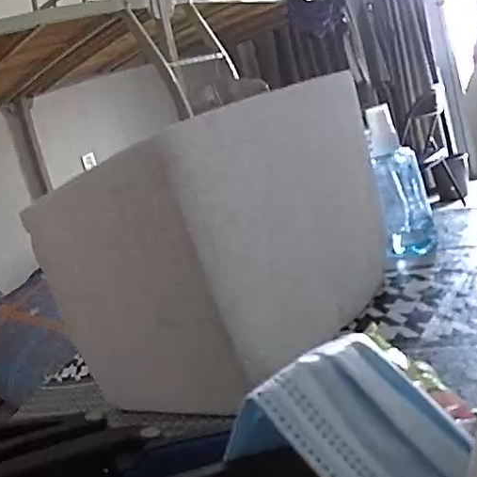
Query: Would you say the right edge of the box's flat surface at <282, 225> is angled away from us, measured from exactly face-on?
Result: Yes
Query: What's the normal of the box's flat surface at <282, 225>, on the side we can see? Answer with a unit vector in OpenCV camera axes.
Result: x=0.72, y=-0.11, z=-0.69
